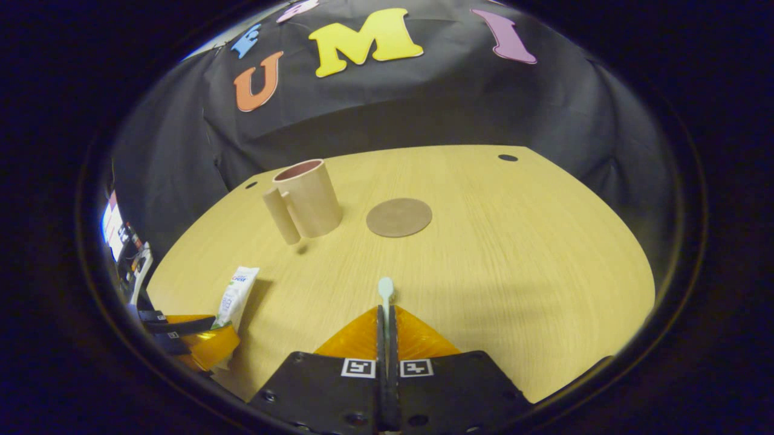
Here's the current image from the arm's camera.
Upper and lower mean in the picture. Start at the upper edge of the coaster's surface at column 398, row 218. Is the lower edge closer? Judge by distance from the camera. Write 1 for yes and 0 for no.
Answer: 1
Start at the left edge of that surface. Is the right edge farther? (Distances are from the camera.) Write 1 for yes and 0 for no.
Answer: 0
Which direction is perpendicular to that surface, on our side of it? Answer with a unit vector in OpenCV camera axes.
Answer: x=-0.16, y=-0.79, z=-0.59
